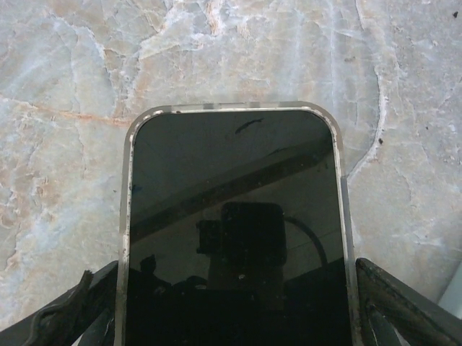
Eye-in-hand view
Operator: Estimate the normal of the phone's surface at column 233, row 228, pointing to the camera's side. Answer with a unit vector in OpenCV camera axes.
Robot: (-0.03, -0.23, -0.97)
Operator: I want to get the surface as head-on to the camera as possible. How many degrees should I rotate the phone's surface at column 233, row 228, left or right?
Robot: Turn it right by 1 degree.
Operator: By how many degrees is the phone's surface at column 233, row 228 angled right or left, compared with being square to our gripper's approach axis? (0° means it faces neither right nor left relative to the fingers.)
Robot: 0 degrees.
